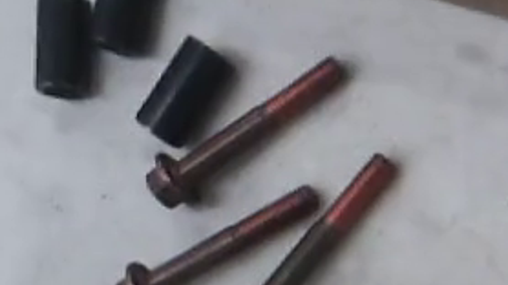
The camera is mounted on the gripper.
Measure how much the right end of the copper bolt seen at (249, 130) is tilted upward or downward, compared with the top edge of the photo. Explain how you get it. Ends: right (343, 65); left (154, 194)
Result: 34° upward.
